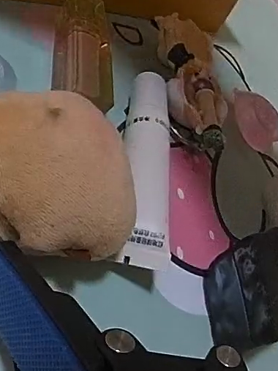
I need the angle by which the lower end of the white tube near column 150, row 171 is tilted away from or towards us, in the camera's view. 37 degrees towards.
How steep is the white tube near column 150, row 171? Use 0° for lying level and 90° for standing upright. 2 degrees.
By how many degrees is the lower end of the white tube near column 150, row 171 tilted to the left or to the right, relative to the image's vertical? 2 degrees right.
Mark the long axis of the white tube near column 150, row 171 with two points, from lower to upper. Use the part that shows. column 148, row 270 and column 142, row 72
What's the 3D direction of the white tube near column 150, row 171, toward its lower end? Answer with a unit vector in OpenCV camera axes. x=0.02, y=0.83, z=-0.56
